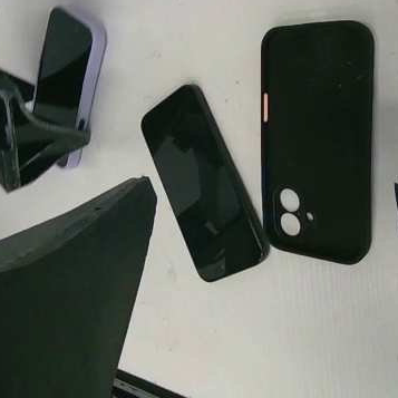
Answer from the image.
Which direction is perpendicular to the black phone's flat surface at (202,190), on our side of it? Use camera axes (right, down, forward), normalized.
(-0.67, 0.20, -0.71)
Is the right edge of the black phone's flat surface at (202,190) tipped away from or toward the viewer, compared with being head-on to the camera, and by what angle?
Toward by 43 degrees.
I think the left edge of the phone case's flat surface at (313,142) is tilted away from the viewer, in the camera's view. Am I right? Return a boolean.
True
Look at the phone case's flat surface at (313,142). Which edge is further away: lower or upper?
Lower.
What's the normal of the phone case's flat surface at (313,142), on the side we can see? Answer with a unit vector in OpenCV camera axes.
(-0.68, 0.22, -0.70)
